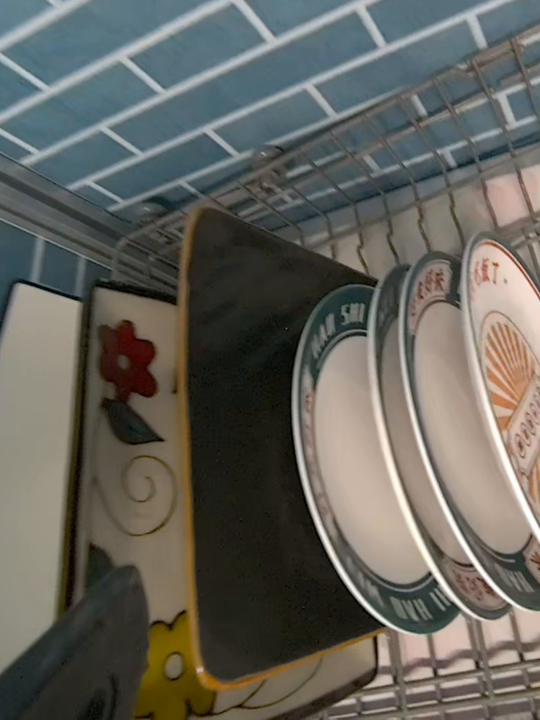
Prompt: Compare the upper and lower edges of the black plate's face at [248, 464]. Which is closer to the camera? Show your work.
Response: Normal (right, down, forward): x=0.68, y=-0.26, z=-0.69
Result: lower

